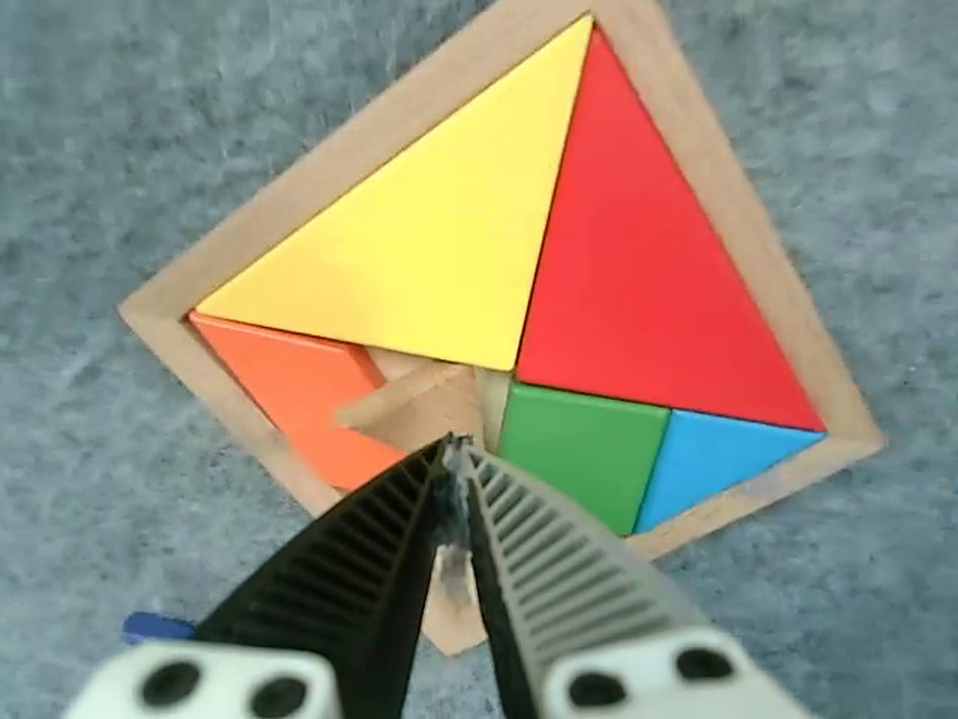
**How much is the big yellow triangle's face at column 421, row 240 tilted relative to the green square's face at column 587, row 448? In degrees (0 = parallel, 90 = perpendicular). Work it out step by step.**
Normal (right, down, forward): (-0.05, 0.42, -0.91)
Other normal: (-0.02, 0.43, -0.90)
Result: 1 degree

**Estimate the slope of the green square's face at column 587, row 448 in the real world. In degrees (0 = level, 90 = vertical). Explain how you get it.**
Normal (right, down, forward): (-0.02, 0.43, -0.90)
Up: (-0.04, 0.42, -0.91)
Result: 1 degree

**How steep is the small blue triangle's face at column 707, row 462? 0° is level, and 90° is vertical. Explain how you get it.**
Normal (right, down, forward): (-0.03, 0.43, -0.90)
Up: (-0.04, 0.42, -0.91)
Result: 1 degree

